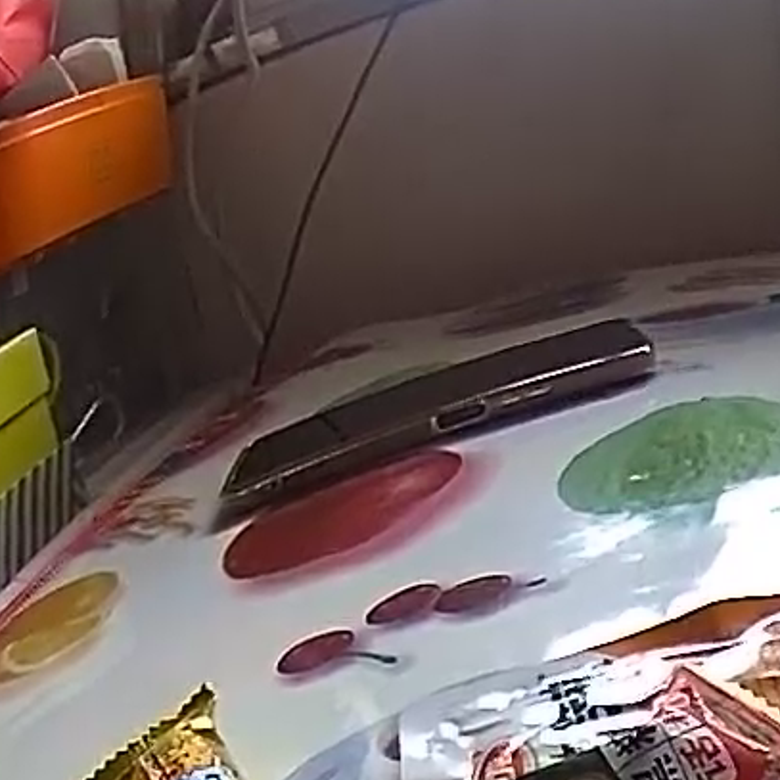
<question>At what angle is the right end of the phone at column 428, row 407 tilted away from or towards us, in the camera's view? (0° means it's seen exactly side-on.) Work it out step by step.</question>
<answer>Ends: right column 650, row 339; left column 214, row 496
Axis, left to right (right, down, forward): (0.96, -0.29, -0.04)
Result: Towards by 1°.</answer>
